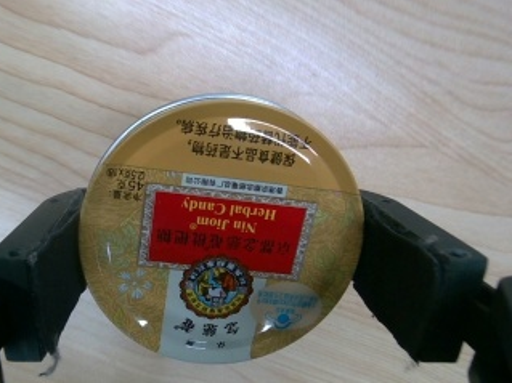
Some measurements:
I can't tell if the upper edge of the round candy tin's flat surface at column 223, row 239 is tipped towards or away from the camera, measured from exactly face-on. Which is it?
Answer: Towards
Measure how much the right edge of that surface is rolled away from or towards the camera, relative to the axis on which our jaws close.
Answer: Away by 1°
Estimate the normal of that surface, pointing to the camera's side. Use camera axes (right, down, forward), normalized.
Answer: (0.21, 0.25, -0.95)
